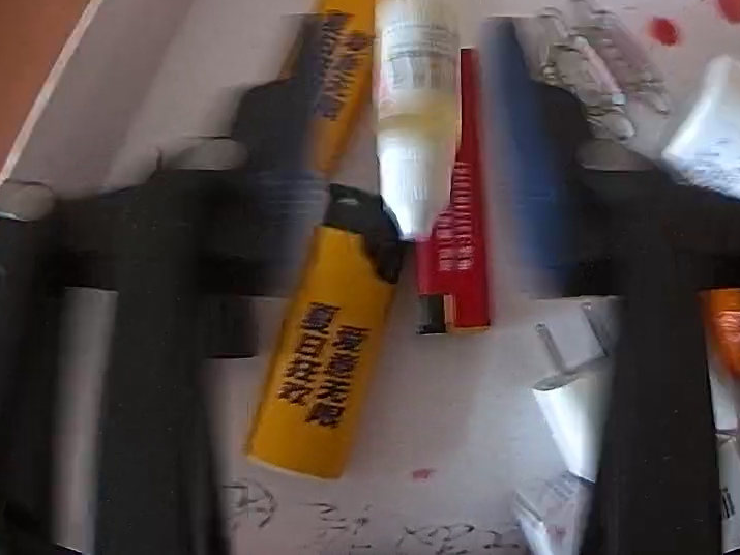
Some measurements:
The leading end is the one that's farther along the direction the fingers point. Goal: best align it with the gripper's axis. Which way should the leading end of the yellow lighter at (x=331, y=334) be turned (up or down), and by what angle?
Turn it down by 35 deg
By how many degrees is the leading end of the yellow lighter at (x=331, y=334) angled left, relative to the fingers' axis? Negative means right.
-16
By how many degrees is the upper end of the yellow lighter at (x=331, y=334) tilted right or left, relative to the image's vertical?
Right by 16 deg
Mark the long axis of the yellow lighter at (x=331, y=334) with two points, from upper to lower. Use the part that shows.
(x=371, y=192) and (x=290, y=471)
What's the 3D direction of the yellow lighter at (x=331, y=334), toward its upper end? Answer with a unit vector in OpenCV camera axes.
x=0.25, y=-0.97, z=0.06
